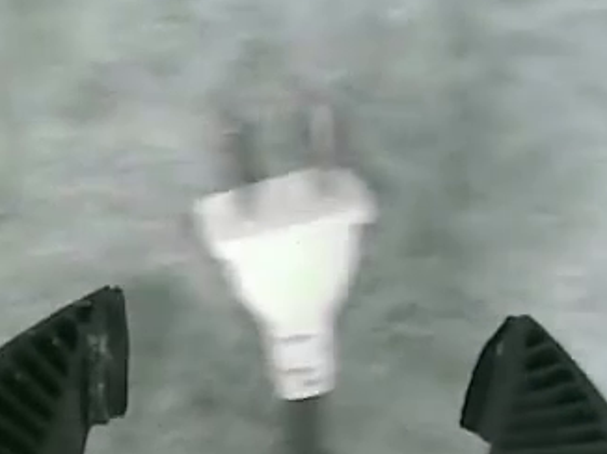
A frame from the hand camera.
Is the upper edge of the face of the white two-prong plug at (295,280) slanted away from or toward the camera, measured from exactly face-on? Toward the camera
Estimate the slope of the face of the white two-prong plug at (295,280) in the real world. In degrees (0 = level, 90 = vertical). 1 degree
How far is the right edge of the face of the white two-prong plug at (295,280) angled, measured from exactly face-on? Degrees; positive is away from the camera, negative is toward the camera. 13
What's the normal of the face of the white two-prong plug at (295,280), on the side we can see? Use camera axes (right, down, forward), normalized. x=0.20, y=0.50, z=-0.84
